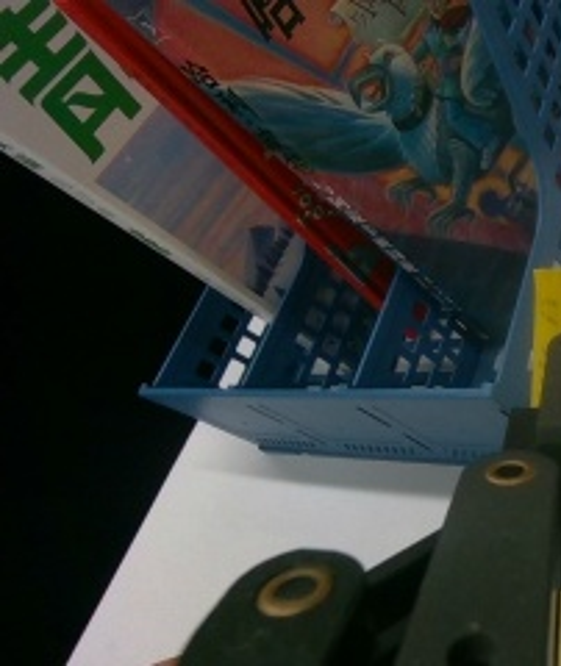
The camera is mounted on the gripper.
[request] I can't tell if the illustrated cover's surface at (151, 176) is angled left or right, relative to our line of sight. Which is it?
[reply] Right
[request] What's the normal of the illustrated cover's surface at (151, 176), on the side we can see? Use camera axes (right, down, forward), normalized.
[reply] (0.56, 0.04, -0.83)
